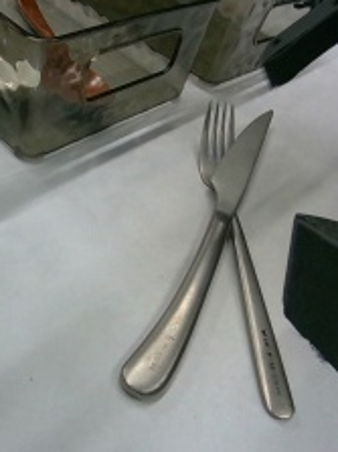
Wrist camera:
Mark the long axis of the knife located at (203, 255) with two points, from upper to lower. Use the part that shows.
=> (260, 108) and (145, 403)
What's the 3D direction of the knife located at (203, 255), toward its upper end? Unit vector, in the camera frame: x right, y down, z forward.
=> x=0.32, y=-0.67, z=0.67
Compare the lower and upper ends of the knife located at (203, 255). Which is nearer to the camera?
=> lower
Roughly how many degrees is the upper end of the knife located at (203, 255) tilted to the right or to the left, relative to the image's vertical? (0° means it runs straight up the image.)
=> right by 21°
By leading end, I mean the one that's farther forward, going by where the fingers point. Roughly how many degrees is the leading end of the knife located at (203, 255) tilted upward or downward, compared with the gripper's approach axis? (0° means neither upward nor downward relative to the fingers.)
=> up by 28°
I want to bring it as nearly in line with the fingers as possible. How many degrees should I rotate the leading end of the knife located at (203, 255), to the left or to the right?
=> turn it left by 29°
